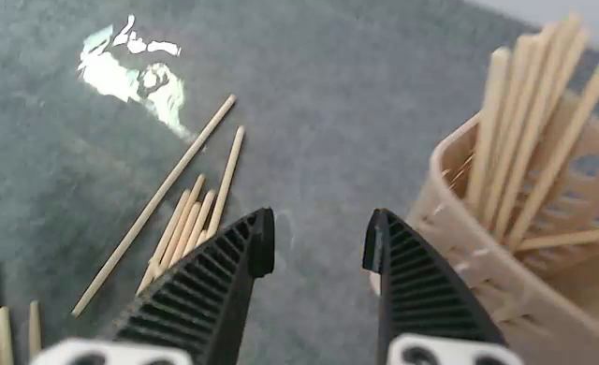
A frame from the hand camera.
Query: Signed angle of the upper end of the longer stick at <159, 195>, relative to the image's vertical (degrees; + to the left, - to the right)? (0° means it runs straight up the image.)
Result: -36
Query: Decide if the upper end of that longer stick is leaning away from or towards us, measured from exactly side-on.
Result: away
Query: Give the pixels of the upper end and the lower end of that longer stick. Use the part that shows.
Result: <233, 95> and <73, 315>
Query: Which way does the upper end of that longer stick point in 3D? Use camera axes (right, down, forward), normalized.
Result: x=0.45, y=-0.81, z=0.36
